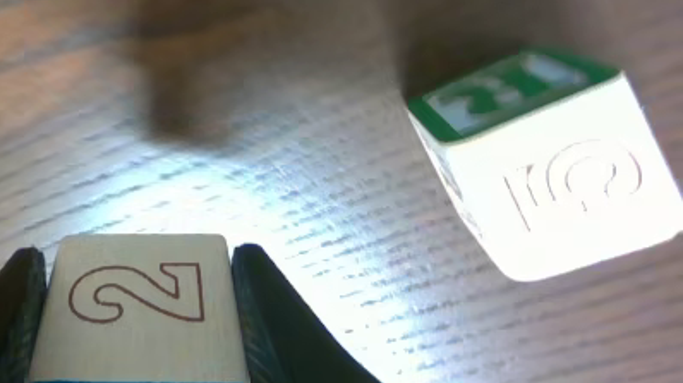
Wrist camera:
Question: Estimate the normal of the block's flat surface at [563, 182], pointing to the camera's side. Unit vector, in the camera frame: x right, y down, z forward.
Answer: (0.13, 0.40, -0.91)

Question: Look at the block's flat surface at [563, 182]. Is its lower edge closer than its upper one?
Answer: No.

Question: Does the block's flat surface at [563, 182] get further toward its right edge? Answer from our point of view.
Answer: Yes.

